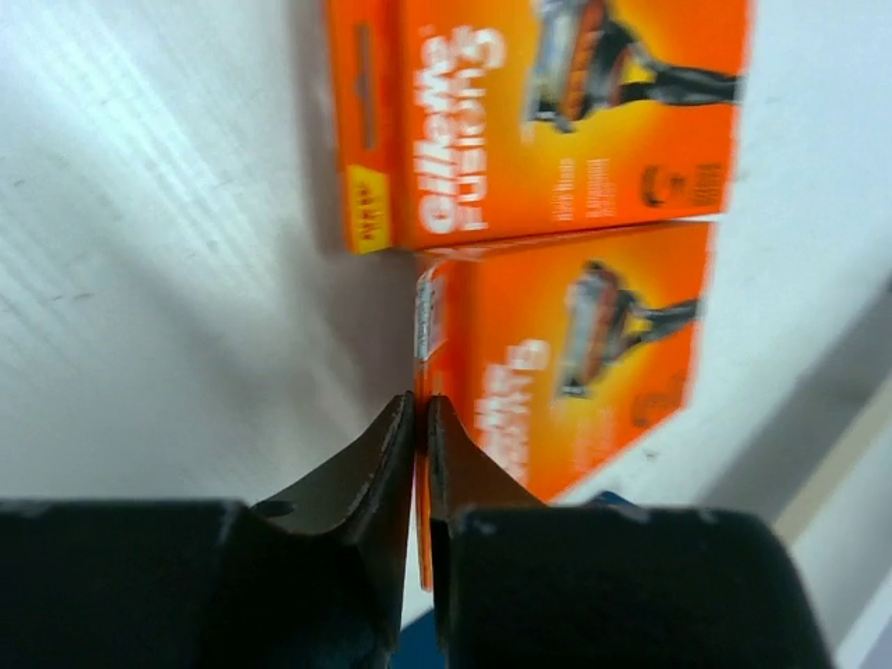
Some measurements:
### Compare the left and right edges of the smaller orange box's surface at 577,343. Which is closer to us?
Left.

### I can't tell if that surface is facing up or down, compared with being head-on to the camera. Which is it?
Down.

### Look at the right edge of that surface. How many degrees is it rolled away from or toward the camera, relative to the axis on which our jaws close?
Away by 39 degrees.

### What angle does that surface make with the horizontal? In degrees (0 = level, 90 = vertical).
7 degrees.

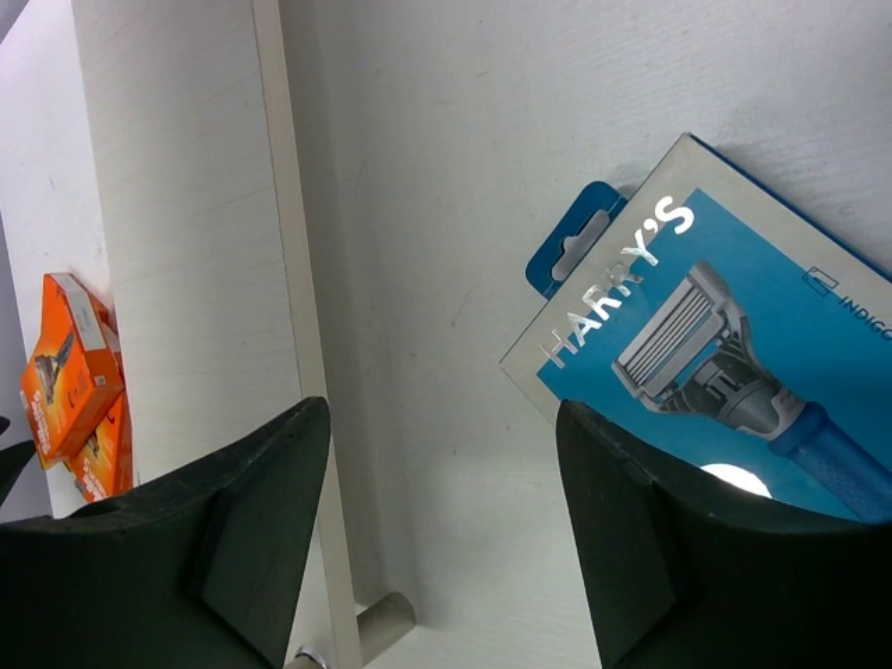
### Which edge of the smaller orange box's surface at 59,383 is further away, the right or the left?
Left.

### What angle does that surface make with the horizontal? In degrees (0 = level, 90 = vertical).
1 degree.

